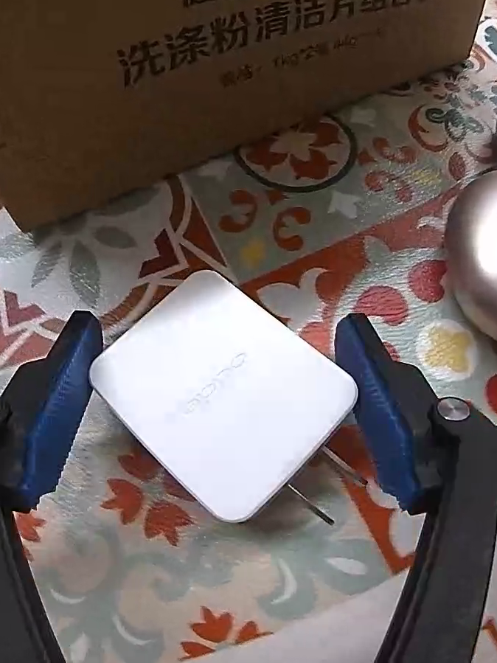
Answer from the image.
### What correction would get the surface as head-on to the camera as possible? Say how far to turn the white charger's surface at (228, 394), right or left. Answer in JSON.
{"turn": "right", "degrees": 5}

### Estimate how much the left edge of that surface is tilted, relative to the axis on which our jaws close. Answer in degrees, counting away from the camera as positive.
7

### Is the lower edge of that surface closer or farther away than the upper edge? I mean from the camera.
closer

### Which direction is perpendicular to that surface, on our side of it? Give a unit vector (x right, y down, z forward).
x=-0.04, y=-0.38, z=-0.92

